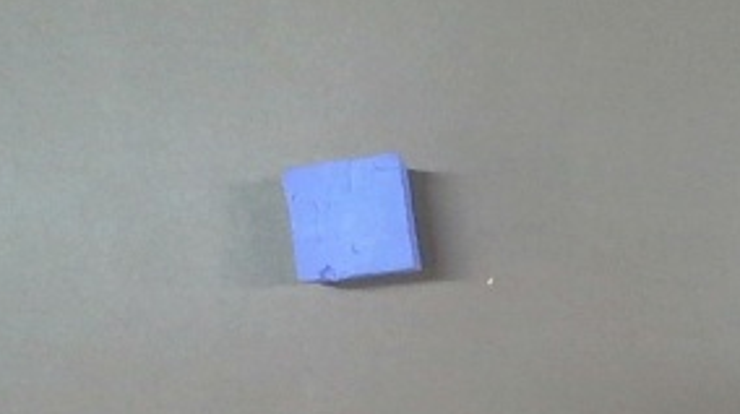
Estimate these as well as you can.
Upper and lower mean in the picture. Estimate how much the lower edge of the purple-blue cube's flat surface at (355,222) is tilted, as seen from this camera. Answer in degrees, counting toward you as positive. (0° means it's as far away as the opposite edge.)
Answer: 4
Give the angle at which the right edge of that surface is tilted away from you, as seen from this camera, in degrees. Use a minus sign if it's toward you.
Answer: -8
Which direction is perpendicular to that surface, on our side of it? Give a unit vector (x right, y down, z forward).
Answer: (-0.12, -0.08, -0.99)
